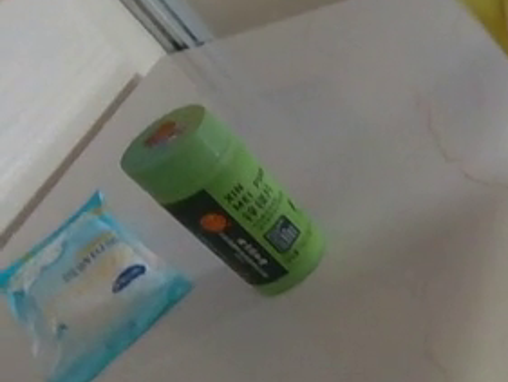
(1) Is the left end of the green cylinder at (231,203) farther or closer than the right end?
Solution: closer
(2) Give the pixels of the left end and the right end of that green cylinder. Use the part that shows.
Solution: (150,125) and (306,275)
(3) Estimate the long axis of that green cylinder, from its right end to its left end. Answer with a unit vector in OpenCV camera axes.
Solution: x=-0.61, y=-0.66, z=-0.44
